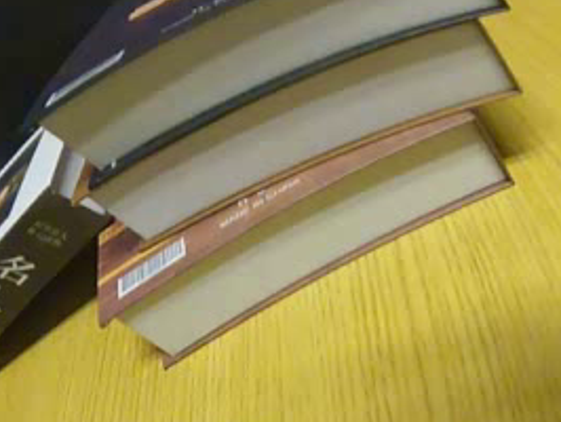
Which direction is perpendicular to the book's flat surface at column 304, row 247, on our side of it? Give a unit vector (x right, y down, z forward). (0.13, 0.44, -0.89)
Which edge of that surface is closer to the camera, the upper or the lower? upper
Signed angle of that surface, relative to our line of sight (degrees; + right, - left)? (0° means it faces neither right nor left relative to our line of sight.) 10
